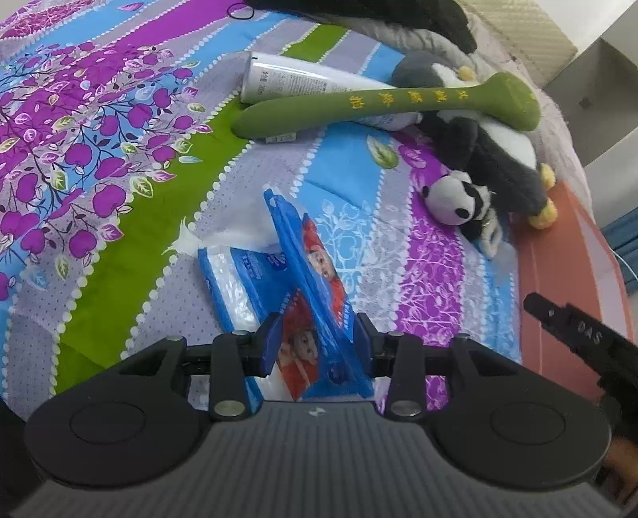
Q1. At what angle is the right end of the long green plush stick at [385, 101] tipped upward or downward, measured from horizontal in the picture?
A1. up by 5 degrees

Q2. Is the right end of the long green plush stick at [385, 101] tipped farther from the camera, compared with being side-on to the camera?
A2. yes

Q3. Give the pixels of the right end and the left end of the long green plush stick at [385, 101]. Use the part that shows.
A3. [539, 100] and [232, 129]

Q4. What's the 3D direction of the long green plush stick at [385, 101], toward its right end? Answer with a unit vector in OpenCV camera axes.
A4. x=0.94, y=-0.29, z=0.18

